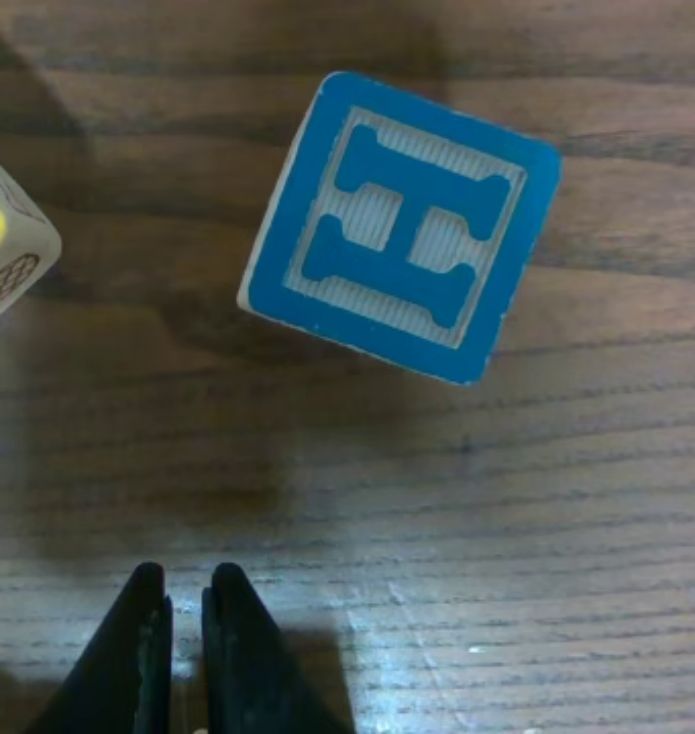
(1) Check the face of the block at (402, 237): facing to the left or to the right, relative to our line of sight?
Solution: right
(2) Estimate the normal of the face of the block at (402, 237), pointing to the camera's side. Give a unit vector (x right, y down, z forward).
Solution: x=0.19, y=0.09, z=-0.98
